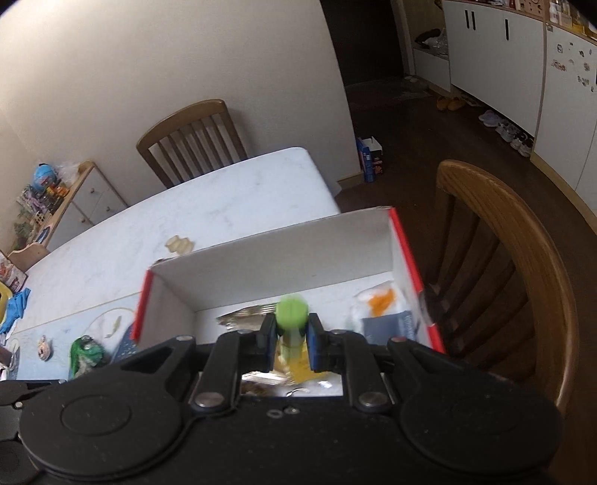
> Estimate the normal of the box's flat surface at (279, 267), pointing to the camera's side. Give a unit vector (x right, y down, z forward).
x=0.05, y=0.71, z=-0.70
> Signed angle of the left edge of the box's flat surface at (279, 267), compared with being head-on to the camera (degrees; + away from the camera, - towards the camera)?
-1
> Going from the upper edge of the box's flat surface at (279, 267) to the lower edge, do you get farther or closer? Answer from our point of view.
Farther.
